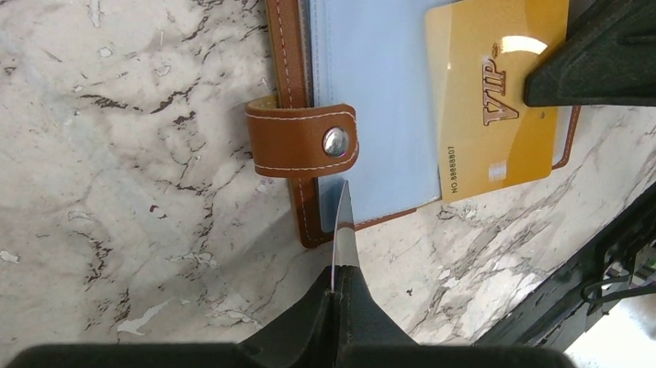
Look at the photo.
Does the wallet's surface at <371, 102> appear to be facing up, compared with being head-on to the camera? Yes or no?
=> No.
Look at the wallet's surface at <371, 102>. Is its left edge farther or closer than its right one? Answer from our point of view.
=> Closer.
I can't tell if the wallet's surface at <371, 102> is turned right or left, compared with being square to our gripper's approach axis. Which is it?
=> Right.
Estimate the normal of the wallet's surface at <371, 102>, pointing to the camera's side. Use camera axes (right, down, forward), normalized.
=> [0.41, 0.37, -0.83]
